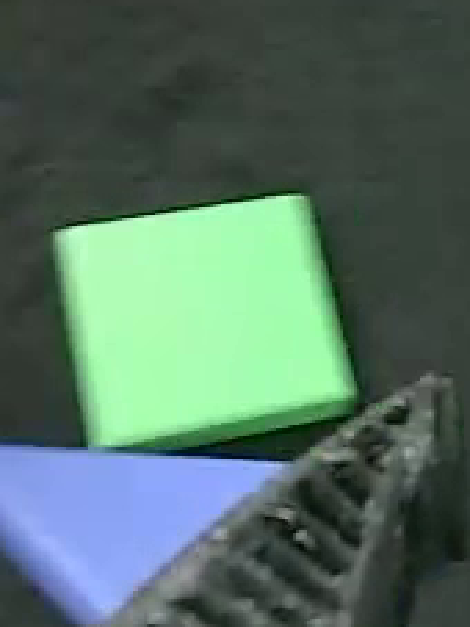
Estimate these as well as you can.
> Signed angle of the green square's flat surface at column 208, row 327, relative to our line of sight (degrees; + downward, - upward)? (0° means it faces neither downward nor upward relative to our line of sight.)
-26
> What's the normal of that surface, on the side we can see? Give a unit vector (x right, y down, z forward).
(0.00, -0.45, -0.89)
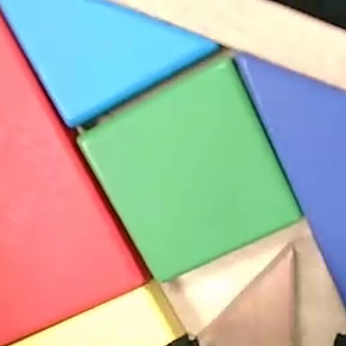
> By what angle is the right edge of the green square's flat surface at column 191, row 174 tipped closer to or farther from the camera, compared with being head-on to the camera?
Closer by 7°
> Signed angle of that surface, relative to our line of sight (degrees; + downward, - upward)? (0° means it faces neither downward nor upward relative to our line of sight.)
9
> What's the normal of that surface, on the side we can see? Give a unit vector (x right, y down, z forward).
(-0.16, 0.15, -0.98)
